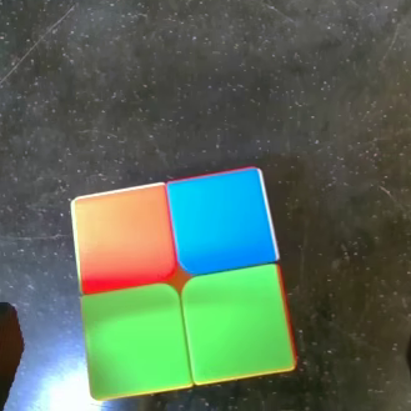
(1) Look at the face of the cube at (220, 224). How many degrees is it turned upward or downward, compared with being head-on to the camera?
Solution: 7 degrees upward.
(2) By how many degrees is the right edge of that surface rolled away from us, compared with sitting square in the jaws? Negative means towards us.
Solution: -3
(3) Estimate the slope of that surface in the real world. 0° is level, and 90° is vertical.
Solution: 1 degree.
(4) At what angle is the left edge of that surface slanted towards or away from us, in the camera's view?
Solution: 2 degrees away from us.
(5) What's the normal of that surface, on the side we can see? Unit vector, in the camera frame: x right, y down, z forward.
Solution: [-0.07, -0.16, -0.98]
